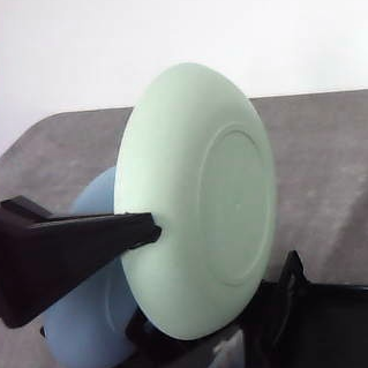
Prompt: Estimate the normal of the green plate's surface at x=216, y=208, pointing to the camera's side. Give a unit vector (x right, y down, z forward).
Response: x=0.80, y=0.02, z=-0.59

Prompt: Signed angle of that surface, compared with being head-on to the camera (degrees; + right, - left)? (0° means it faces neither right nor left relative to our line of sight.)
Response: 57

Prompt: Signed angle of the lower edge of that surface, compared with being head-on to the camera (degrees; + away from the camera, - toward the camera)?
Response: 4

